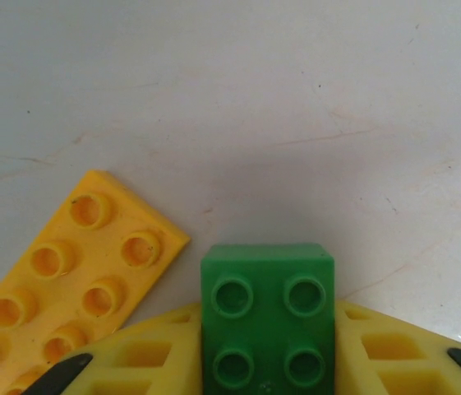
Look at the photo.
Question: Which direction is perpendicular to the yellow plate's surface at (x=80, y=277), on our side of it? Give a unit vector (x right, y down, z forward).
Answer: x=-0.01, y=0.02, z=-1.00

